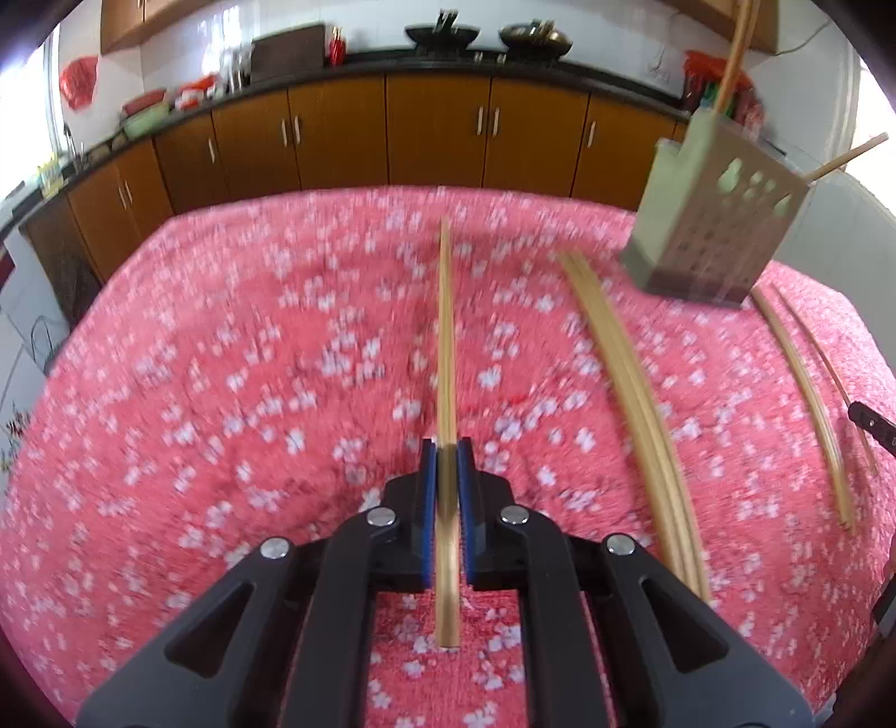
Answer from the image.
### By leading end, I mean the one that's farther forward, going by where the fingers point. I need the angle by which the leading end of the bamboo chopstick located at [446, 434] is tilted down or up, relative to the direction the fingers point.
Up by 35°

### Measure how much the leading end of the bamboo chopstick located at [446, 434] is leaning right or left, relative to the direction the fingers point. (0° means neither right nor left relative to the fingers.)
0°

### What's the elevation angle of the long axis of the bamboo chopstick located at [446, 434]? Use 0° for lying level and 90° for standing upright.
0°

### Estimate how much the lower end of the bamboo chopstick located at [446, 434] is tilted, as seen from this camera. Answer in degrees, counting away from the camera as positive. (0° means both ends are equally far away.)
-43

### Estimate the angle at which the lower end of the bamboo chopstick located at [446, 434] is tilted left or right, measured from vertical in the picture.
0°

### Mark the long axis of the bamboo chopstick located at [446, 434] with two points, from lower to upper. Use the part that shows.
[447, 647] and [446, 218]

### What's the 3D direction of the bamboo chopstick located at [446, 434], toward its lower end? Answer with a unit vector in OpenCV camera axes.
[0.01, 0.77, -0.64]

